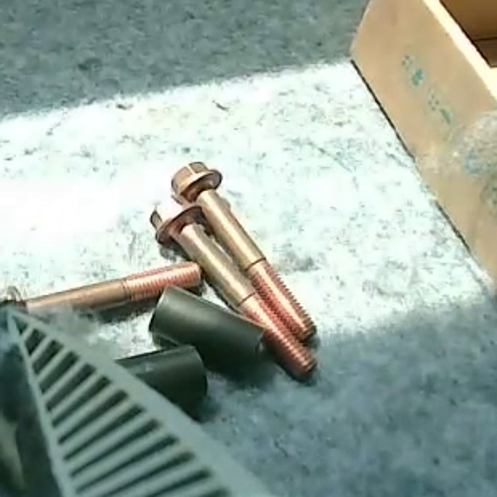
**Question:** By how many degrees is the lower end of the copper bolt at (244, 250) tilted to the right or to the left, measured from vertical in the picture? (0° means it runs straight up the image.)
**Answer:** right by 36 degrees

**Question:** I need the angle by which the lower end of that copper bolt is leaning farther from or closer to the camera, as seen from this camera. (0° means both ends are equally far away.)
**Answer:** closer by 17 degrees

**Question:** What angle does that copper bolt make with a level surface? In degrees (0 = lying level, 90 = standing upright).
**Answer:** 5 degrees

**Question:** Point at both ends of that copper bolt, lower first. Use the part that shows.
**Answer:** (309, 338) and (183, 166)

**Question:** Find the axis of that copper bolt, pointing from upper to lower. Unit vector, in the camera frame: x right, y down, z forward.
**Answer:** (0.55, 0.78, -0.29)

